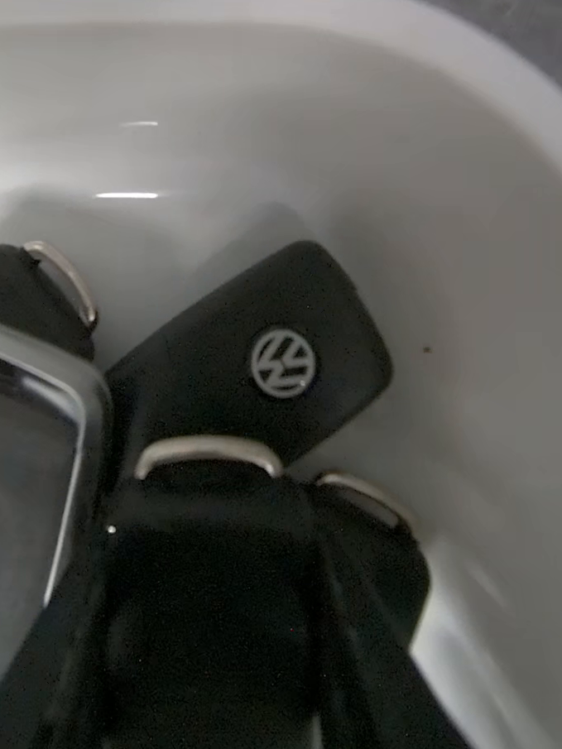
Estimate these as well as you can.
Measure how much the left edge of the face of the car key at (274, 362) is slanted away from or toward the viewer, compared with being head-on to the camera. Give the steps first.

Normal (right, down, forward): (0.11, 0.08, -0.99)
Result: toward the viewer by 6 degrees

